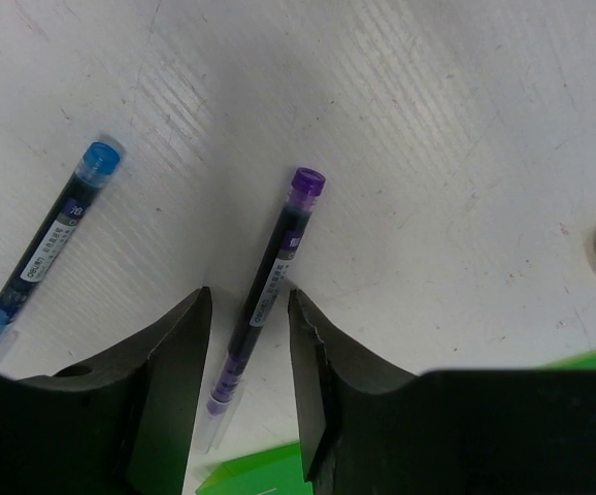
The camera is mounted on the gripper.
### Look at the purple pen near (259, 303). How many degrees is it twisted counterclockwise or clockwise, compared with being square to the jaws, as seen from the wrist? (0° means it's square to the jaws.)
18° clockwise

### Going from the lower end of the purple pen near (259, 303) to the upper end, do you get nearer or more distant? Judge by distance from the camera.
nearer

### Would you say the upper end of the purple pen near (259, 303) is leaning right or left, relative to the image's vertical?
right

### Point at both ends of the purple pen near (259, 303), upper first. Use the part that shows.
(313, 170) and (202, 446)

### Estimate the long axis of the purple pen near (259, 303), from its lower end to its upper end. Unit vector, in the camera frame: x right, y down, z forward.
(0.34, -0.81, -0.48)

